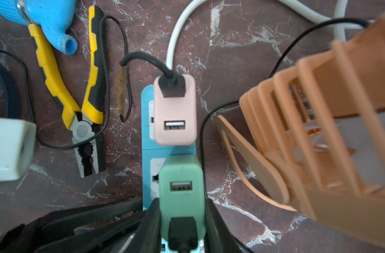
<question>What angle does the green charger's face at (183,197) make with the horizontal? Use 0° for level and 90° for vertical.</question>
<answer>1°</answer>
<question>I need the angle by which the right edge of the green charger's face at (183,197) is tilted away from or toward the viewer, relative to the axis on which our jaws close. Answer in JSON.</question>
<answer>{"direction": "toward", "degrees": 3}</answer>
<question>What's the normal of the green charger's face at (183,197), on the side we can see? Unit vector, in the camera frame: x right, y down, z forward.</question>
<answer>x=0.01, y=-0.06, z=-1.00</answer>
